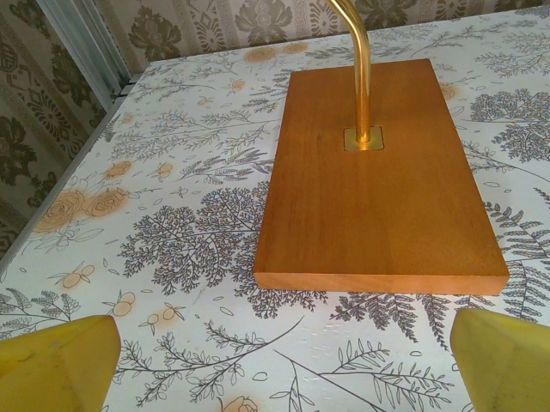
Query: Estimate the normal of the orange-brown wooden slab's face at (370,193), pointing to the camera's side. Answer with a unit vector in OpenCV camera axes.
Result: x=-0.18, y=-0.66, z=-0.73
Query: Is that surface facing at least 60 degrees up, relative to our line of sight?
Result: no
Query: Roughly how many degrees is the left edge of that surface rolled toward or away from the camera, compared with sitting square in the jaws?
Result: away by 9 degrees
